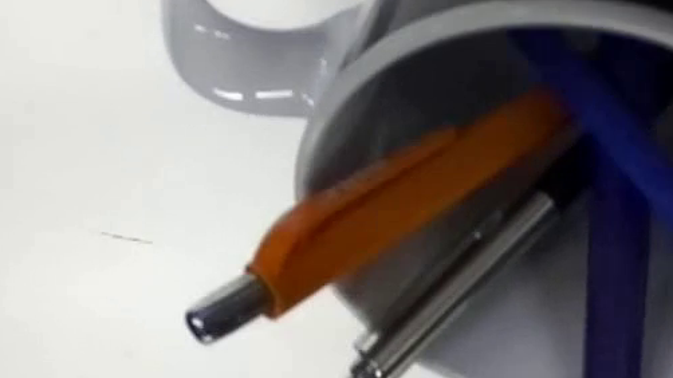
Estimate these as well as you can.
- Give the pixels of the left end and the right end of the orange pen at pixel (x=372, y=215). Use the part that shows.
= (x=189, y=329) and (x=558, y=99)
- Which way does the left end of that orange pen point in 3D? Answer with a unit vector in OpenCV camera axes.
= x=-0.77, y=0.46, z=-0.44
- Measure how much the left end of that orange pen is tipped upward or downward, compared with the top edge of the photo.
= 32 degrees downward
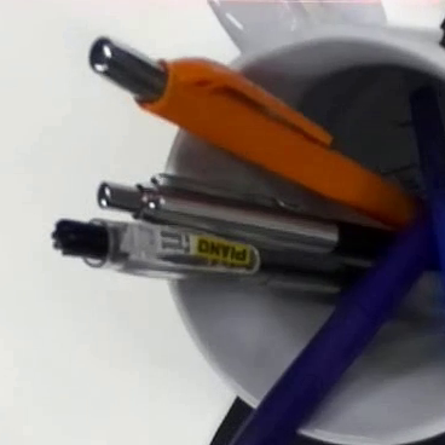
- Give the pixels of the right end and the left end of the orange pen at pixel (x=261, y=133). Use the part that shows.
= (x=416, y=214) and (x=92, y=45)
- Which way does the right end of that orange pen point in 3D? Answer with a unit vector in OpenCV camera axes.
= x=0.73, y=0.27, z=0.63
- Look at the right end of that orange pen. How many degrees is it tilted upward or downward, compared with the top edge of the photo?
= 28 degrees downward
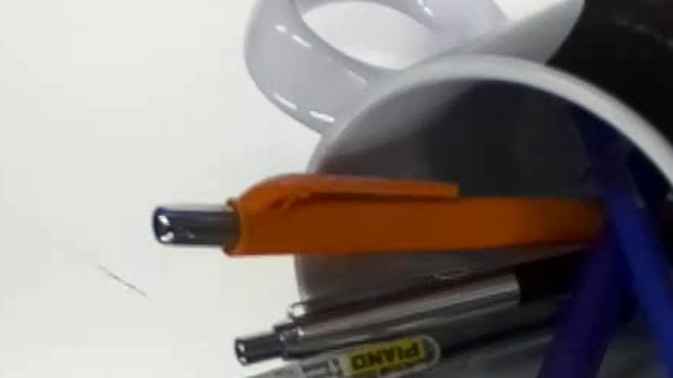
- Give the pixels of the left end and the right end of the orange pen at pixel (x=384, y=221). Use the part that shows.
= (x=153, y=220) and (x=601, y=221)
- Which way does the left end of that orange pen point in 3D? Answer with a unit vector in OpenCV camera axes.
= x=-0.89, y=0.00, z=-0.46
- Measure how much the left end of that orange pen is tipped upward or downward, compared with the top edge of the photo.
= 0 degrees
